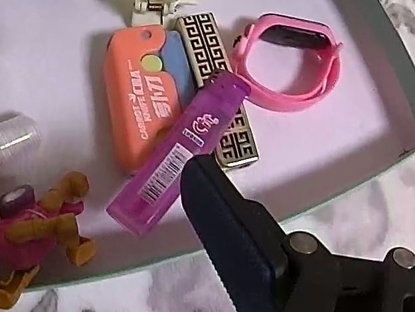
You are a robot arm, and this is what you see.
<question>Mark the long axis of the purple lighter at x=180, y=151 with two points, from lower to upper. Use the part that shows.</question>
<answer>x=121, y=224 and x=234, y=73</answer>
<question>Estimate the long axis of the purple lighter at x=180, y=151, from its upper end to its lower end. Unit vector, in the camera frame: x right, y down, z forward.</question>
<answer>x=-0.54, y=0.76, z=-0.36</answer>
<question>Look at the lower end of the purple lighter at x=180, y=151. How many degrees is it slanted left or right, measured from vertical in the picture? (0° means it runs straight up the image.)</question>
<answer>37 deg left</answer>
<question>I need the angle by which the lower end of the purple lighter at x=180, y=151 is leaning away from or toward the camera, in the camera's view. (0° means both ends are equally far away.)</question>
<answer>20 deg toward the camera</answer>
